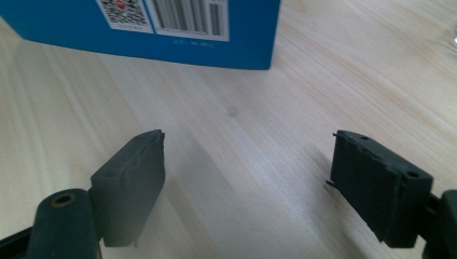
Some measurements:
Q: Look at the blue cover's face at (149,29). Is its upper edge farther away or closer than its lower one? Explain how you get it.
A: Normal (right, down, forward): [-0.21, 0.86, -0.47]
Result: Closer.
